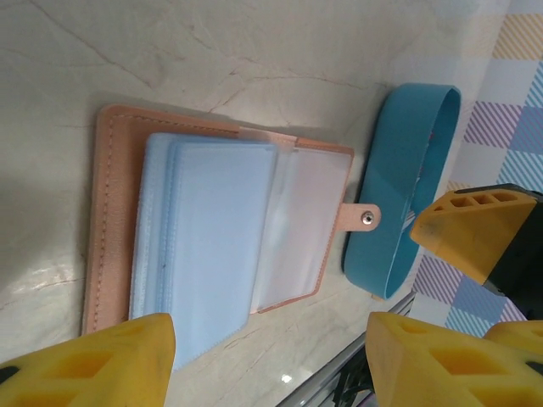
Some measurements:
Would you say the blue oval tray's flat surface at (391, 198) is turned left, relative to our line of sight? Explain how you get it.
Normal (right, down, forward): x=-0.66, y=0.13, z=-0.74
Result: yes
